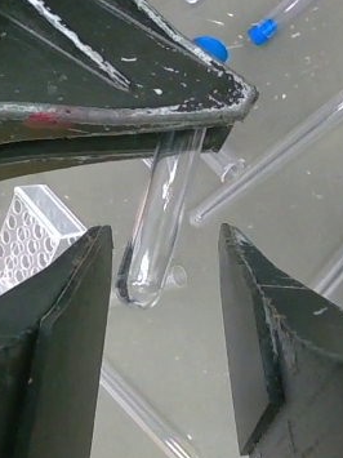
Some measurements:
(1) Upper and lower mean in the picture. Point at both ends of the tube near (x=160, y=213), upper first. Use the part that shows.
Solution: (x=184, y=122) and (x=136, y=307)
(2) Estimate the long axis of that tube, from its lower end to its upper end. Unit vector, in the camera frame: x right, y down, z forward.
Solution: [0.22, -0.88, 0.42]
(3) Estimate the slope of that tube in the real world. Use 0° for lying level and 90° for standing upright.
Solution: 34 degrees
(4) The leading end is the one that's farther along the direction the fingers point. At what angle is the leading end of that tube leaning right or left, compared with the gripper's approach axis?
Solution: right by 13 degrees
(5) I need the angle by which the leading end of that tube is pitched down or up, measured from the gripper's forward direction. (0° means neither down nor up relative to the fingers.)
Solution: up by 9 degrees
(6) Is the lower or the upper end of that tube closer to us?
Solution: lower
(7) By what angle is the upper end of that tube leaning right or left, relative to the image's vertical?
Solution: right by 15 degrees
